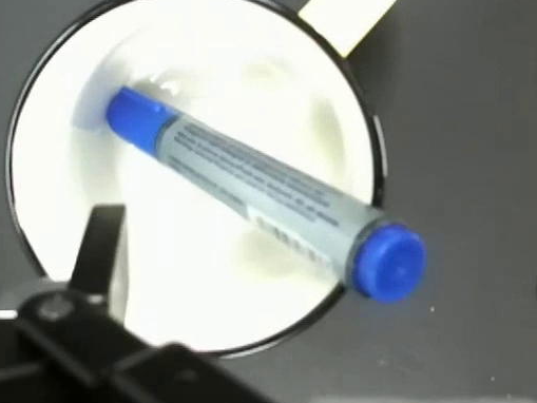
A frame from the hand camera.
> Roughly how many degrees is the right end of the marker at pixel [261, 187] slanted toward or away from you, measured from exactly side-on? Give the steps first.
Ends: right [418, 281]; left [112, 98]
Axis, left to right (right, down, forward): [0.61, 0.37, -0.70]
Result: Toward me by 49°
